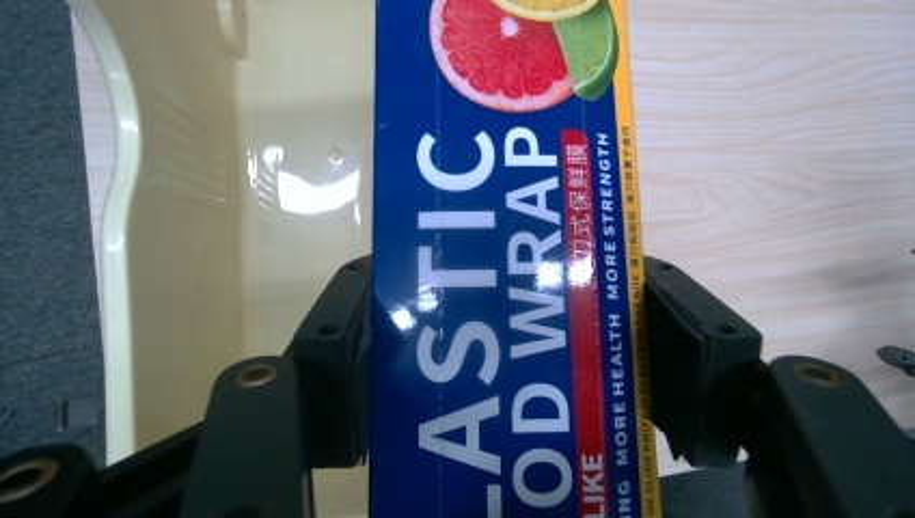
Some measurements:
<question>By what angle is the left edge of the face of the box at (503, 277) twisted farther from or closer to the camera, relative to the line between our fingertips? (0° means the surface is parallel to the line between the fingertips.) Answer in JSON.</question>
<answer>{"direction": "closer", "degrees": 3}</answer>
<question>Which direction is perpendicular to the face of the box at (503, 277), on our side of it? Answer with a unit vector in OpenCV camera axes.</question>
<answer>(0.06, -0.14, -0.99)</answer>
